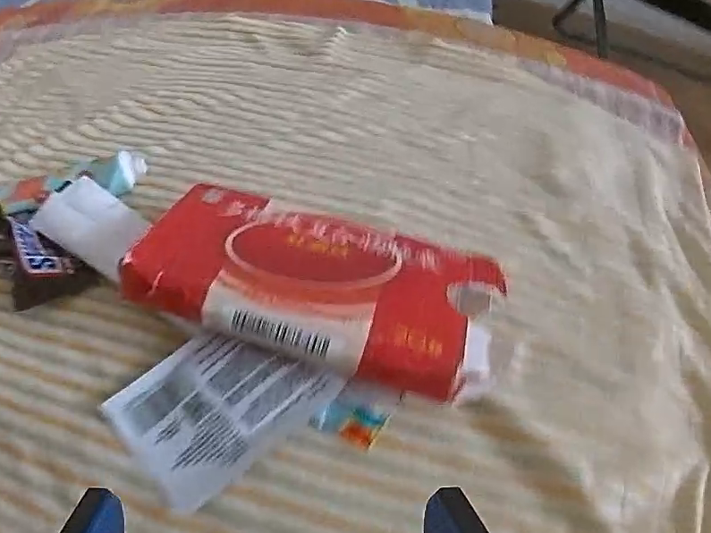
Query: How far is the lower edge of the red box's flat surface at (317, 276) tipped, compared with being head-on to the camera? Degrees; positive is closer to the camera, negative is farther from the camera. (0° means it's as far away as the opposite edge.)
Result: 52
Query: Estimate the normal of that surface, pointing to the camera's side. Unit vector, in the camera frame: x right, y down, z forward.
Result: [0.20, -0.79, -0.58]
